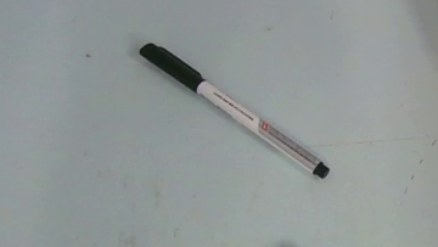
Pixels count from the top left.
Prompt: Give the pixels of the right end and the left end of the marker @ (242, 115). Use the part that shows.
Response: (327, 174) and (143, 45)

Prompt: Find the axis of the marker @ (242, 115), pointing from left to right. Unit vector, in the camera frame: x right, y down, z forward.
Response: (0.75, 0.56, -0.36)

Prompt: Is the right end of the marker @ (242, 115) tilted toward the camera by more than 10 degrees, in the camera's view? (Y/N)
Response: Y

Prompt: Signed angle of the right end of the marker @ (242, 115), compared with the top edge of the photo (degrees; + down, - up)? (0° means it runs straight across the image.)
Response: 35

